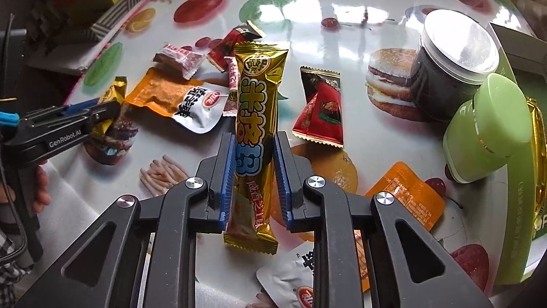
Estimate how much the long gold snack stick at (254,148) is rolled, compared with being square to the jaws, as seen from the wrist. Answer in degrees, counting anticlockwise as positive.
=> -5
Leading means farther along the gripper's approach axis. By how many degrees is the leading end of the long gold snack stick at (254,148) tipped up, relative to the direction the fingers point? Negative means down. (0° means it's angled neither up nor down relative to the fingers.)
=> 59
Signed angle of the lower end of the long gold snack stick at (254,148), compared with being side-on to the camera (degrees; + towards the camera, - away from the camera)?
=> -1
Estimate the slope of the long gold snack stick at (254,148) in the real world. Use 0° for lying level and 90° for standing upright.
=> 23°.
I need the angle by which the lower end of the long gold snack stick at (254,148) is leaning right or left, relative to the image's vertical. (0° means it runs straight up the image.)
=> 5° left.
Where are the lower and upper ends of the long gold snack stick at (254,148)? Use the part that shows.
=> (245,252) and (263,42)
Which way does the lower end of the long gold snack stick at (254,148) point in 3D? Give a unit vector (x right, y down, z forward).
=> x=-0.07, y=1.00, z=0.03
